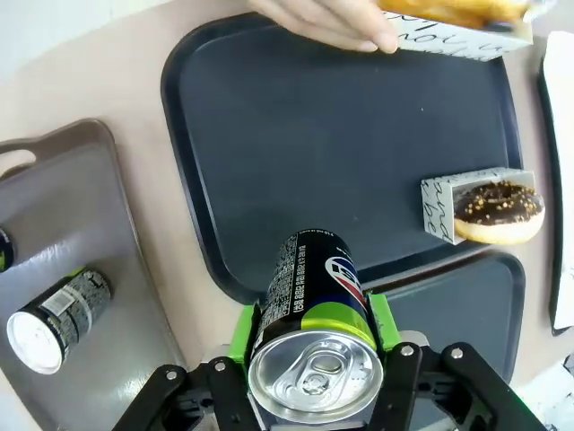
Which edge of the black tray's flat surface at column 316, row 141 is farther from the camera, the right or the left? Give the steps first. Normal (right, down, forward): [0.08, 0.20, -0.98]
Result: Right
